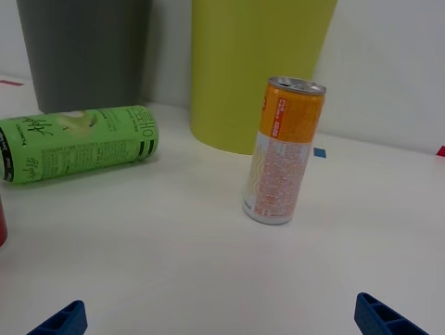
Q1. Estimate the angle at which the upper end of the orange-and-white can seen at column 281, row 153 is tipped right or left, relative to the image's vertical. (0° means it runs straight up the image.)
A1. right by 13°

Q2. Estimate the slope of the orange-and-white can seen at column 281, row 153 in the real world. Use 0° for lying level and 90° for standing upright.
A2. 89°

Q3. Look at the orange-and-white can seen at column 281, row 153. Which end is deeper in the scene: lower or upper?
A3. lower

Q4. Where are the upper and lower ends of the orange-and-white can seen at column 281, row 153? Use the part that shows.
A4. column 298, row 78 and column 265, row 223

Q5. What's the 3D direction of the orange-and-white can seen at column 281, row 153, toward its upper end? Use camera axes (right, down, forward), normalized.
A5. x=0.13, y=-0.90, z=-0.42

